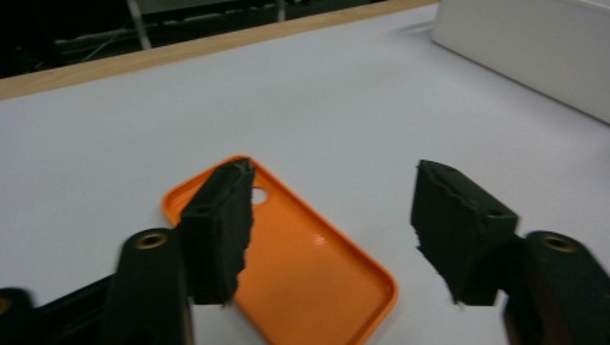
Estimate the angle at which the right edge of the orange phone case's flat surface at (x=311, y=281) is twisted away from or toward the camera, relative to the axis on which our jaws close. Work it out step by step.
Normal (right, down, forward): [0.05, -0.70, -0.72]
Line between the fingertips: [1.00, 0.01, 0.00]
Result: 3° away from the camera
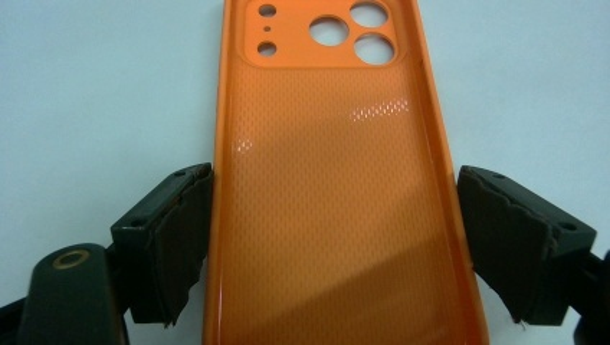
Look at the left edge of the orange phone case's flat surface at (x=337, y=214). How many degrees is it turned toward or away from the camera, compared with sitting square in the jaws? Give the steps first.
Normal (right, down, forward): [0.01, -0.33, -0.94]
Line between the fingertips: [1.00, 0.01, 0.00]
Result: 1° toward the camera
